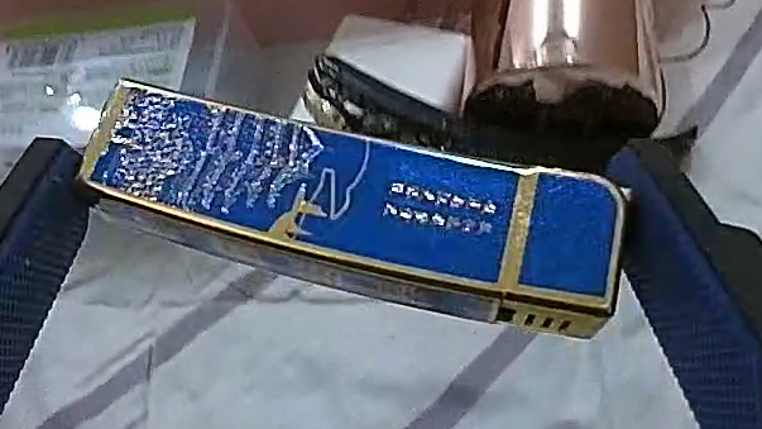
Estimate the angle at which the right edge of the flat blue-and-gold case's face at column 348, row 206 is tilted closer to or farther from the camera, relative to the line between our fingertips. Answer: 3 degrees closer
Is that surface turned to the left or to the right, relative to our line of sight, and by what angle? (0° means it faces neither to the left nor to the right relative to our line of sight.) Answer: 2 degrees left
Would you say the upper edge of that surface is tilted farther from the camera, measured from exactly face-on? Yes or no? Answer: yes
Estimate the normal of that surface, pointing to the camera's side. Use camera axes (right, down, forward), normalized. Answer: (0.00, -0.40, -0.92)
